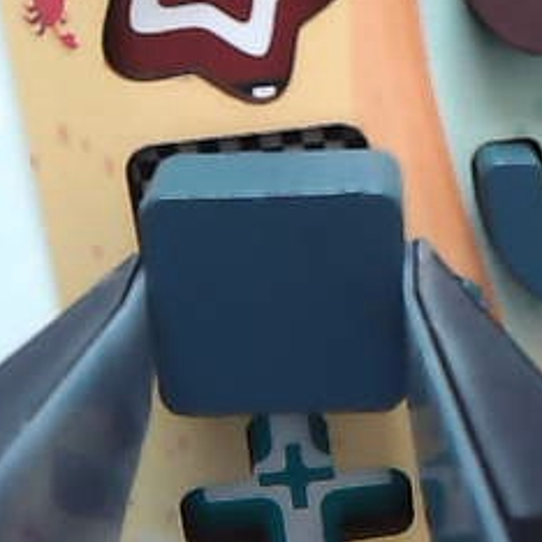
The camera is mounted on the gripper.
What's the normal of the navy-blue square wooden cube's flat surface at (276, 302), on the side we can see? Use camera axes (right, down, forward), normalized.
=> (-0.08, 0.44, -0.89)
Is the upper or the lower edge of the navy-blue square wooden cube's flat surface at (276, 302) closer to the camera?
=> upper
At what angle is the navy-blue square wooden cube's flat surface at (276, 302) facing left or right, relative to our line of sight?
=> 5° left
